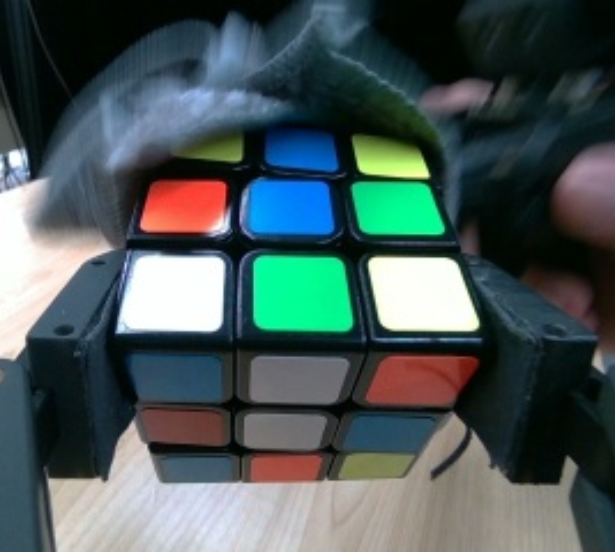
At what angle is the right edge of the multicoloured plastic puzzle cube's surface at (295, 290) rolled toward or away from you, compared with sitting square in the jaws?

0 degrees

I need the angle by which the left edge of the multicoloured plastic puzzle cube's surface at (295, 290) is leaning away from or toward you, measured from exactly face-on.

toward me by 8 degrees

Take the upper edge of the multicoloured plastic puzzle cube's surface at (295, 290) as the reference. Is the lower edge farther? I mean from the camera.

no

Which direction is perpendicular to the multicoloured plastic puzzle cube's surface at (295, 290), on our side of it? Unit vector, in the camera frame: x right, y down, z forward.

(0.12, -0.60, -0.79)

